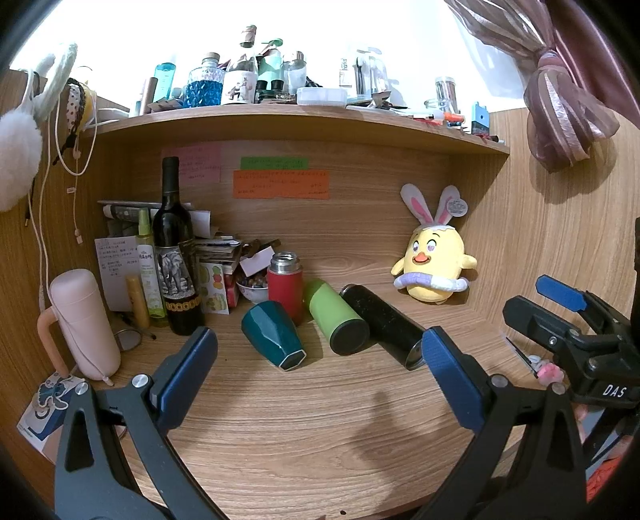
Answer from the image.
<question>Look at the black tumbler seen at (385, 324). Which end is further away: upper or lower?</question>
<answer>The upper end</answer>
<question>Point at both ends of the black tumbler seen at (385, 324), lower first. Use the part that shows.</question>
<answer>(423, 364) and (347, 284)</answer>
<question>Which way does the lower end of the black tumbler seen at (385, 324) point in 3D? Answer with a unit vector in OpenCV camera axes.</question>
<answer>(0.36, 0.40, -0.84)</answer>
